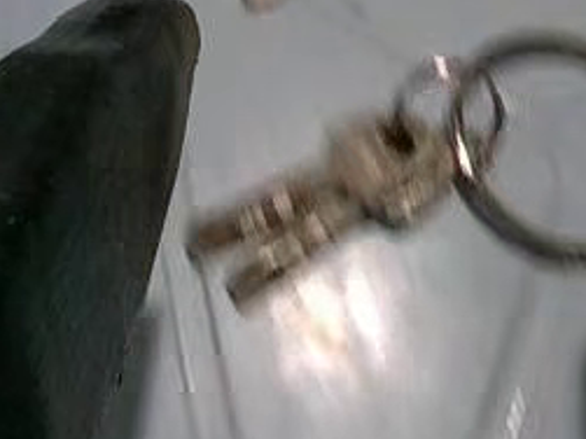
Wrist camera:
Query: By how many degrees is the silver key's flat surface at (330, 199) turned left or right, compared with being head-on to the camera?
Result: 7 degrees right.
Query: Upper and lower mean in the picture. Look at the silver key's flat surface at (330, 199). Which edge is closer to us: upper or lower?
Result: The lower edge.
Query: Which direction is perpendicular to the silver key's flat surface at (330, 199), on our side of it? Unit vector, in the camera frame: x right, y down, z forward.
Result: (0.07, -0.38, -0.92)
